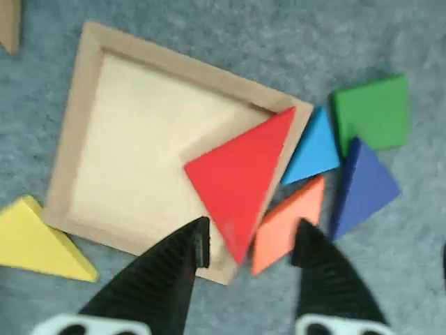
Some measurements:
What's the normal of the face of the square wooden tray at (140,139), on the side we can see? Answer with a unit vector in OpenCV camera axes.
[-0.04, 0.33, -0.94]
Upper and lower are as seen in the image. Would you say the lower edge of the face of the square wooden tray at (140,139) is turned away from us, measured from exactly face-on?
yes
